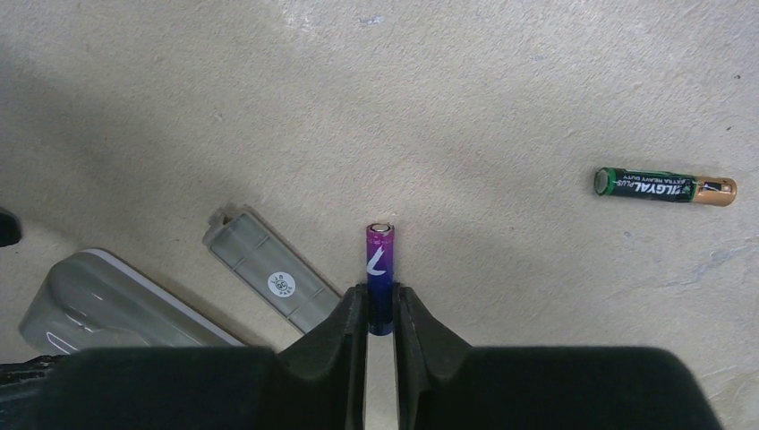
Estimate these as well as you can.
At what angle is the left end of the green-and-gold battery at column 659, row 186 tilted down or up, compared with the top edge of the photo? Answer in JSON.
{"direction": "up", "degrees": 7}
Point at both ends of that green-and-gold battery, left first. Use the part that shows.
column 594, row 178 and column 736, row 195
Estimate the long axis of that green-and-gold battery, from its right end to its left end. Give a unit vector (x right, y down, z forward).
(-0.99, -0.11, 0.02)
